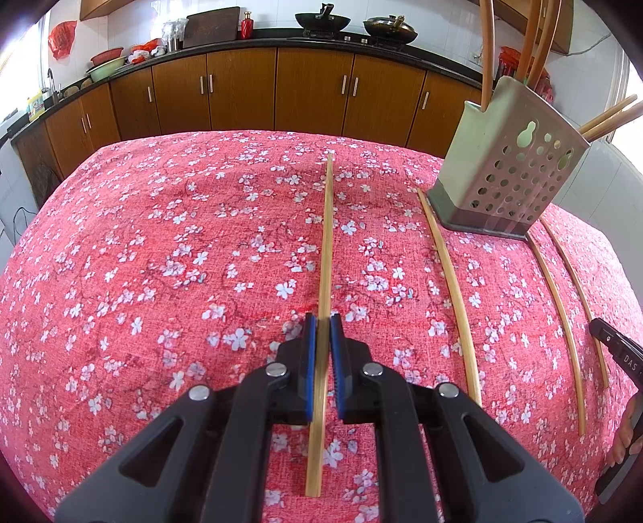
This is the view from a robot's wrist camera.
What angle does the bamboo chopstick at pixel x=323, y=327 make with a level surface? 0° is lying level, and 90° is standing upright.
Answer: 0°
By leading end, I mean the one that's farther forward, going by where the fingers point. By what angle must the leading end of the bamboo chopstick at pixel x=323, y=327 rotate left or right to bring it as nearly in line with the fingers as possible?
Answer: turn it 4° left
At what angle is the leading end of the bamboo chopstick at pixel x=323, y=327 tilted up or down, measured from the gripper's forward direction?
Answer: 36° up
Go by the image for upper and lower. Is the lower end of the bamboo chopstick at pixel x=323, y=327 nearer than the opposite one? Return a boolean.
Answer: true
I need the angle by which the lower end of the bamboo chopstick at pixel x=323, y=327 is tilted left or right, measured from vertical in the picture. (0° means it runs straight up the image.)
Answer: 3° left
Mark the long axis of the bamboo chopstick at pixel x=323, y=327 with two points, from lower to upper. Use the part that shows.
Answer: x=313, y=497 and x=330, y=153
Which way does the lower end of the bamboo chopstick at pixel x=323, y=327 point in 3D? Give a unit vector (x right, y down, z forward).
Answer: (-0.05, 0.78, -0.62)
